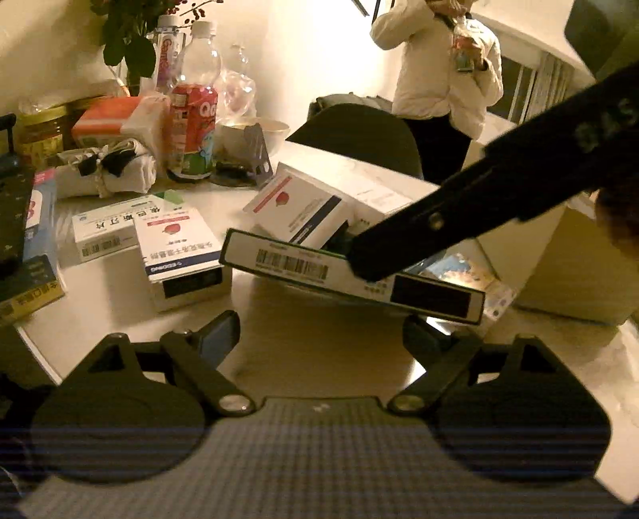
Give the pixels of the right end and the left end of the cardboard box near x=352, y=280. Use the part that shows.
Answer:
x=482, y=311 and x=223, y=246
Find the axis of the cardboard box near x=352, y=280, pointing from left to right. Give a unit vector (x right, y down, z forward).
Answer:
[0.97, 0.25, -0.05]
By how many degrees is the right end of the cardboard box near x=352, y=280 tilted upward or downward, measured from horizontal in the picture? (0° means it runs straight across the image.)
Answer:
downward by 14 deg
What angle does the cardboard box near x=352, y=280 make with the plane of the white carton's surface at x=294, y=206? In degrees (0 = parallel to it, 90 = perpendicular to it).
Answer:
21 deg
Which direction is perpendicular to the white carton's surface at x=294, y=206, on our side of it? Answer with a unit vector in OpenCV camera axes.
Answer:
[-0.30, -0.45, -0.84]
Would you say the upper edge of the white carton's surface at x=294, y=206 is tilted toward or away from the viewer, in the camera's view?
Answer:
away from the viewer
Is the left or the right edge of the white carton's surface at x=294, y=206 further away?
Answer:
the left edge
